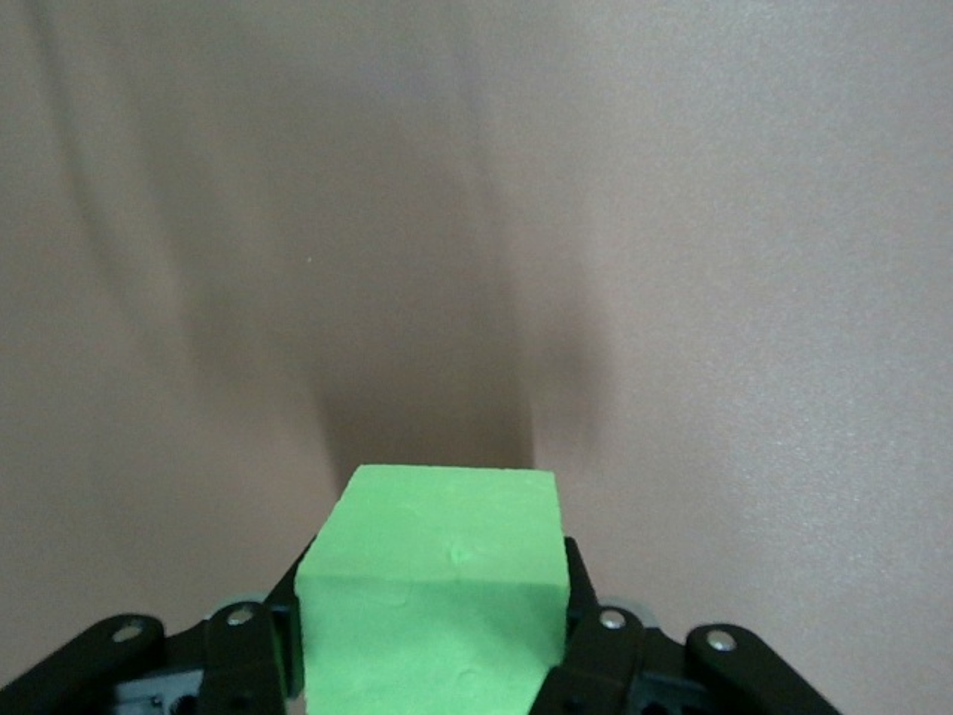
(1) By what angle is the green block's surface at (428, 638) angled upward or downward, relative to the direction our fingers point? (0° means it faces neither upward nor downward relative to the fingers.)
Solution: 2° downward
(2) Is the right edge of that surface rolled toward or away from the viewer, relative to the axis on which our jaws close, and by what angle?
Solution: 2° toward the viewer
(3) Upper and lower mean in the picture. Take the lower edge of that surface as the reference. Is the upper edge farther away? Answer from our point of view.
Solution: no
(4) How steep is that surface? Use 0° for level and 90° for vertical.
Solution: 11°
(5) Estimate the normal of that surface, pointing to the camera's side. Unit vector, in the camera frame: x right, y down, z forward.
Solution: [-0.05, 0.11, -0.99]
